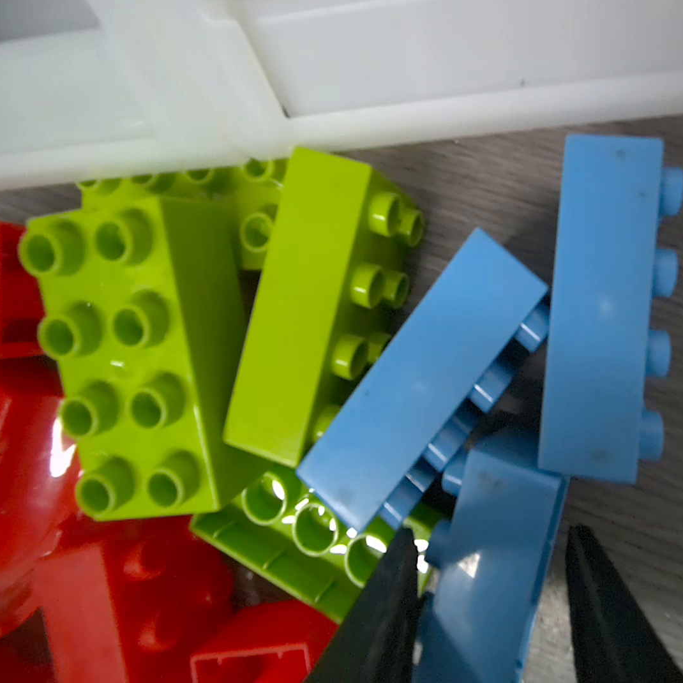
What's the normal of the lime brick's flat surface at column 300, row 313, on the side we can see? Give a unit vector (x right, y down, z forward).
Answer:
x=-0.44, y=0.06, z=-0.90
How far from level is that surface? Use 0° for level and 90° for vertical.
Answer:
2°
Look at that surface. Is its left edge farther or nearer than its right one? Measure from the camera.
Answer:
farther
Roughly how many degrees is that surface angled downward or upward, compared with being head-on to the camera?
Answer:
0°
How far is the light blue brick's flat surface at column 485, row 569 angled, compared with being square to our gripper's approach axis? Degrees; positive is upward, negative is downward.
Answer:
29
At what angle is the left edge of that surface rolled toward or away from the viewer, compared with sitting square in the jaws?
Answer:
away by 7°
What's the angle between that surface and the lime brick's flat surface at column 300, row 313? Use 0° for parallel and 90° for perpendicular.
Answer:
1°
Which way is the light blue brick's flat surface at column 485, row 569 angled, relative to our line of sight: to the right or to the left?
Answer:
left
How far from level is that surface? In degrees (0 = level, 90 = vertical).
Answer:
2°
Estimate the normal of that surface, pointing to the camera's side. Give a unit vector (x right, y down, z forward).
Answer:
x=-0.44, y=0.04, z=-0.90
